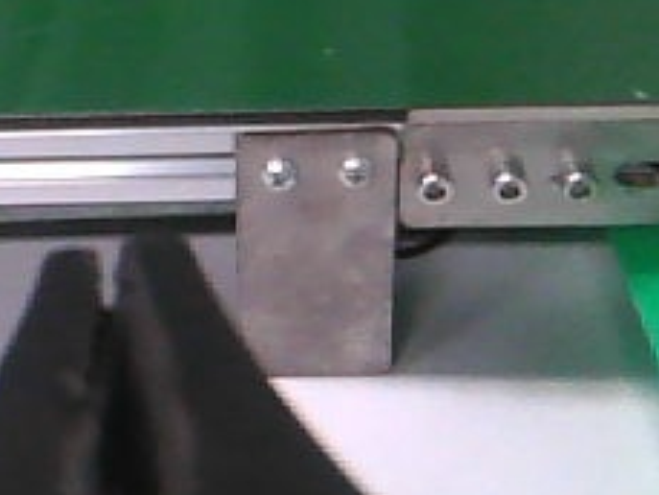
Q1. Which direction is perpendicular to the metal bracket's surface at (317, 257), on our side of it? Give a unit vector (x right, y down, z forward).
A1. [0.07, 0.67, -0.74]

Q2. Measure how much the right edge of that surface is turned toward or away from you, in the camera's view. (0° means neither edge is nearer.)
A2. away by 5°

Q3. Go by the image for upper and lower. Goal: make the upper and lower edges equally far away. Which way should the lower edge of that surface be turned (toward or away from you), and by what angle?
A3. turn it toward me by 42°

